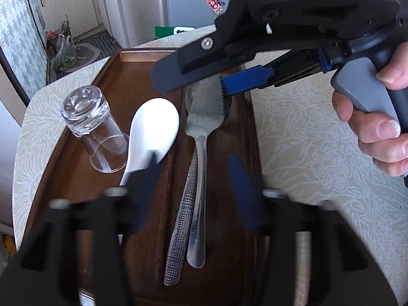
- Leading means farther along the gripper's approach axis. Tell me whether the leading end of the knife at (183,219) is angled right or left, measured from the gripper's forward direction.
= Right
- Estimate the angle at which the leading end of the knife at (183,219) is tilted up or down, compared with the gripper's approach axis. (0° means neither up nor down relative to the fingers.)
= Up by 36°
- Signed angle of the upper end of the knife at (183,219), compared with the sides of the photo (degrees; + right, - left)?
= 12
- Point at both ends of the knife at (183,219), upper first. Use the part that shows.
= (197,150) and (169,286)
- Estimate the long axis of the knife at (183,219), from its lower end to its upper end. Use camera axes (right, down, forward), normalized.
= (0.14, -0.89, 0.43)
